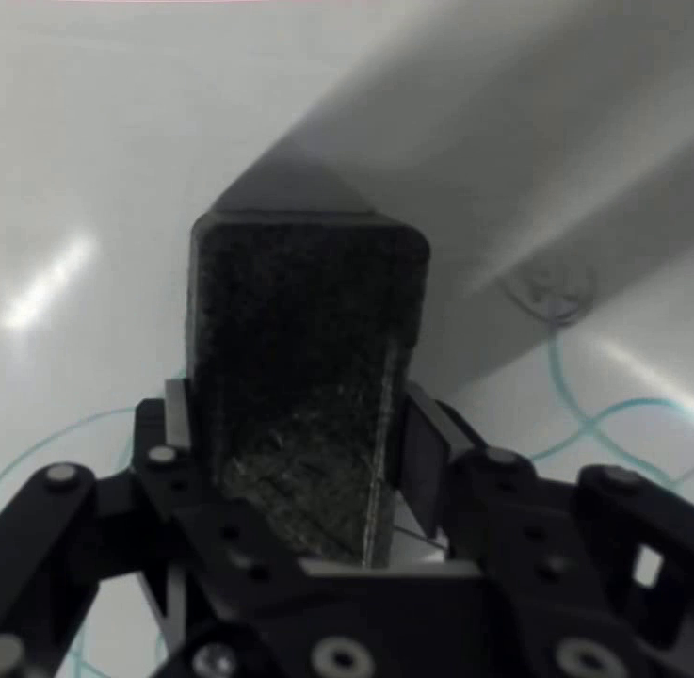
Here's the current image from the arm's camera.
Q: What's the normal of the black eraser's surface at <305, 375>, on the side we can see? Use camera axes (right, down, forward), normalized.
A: [0.27, 0.25, -0.93]
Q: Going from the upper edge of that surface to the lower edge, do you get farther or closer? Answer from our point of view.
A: farther
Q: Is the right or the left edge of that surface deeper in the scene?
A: the right edge
